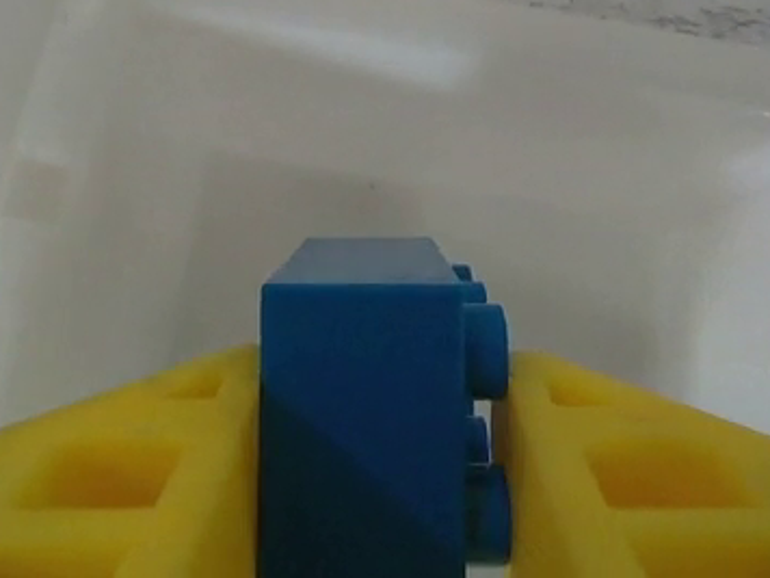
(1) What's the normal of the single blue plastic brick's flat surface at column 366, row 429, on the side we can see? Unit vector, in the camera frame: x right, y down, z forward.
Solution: (0.01, 0.12, -0.99)
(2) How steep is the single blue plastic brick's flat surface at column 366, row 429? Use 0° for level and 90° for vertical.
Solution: 12 deg
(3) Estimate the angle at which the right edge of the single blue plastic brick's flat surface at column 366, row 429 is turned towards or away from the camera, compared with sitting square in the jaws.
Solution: Away by 1 deg
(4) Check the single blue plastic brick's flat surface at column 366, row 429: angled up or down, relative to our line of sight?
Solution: Down
